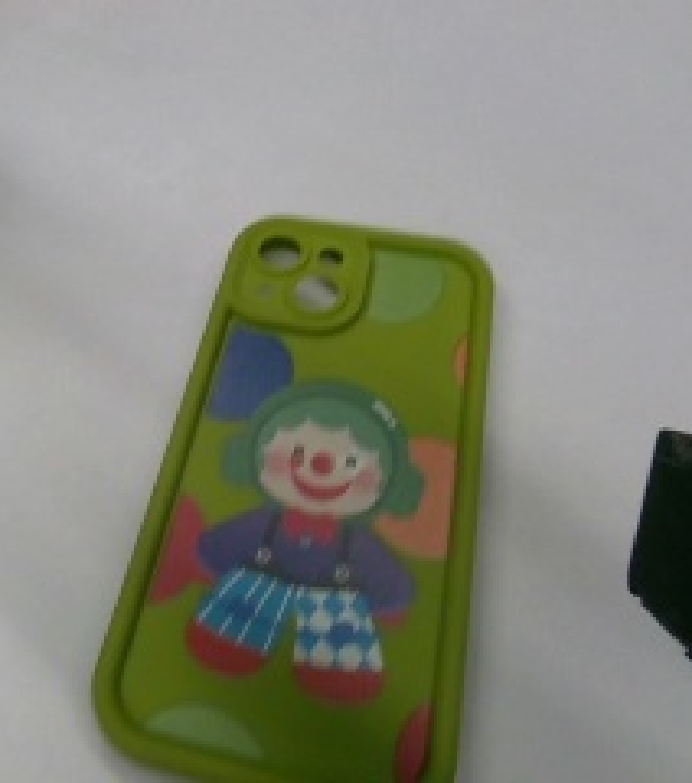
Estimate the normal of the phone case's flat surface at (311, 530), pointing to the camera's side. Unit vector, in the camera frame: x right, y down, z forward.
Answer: x=0.07, y=-0.52, z=-0.85
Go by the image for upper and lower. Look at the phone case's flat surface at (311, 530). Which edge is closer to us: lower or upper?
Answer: Lower.
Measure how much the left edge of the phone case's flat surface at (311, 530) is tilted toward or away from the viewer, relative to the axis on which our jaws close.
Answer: Away by 5 degrees.
